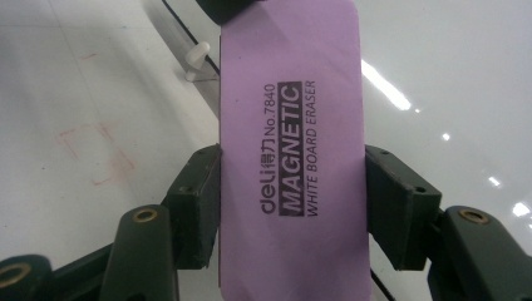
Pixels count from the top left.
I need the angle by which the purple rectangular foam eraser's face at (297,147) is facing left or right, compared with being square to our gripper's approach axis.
8 deg left
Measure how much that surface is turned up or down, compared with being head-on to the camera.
7 deg up
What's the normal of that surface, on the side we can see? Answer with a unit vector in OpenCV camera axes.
x=-0.11, y=-0.10, z=-0.99
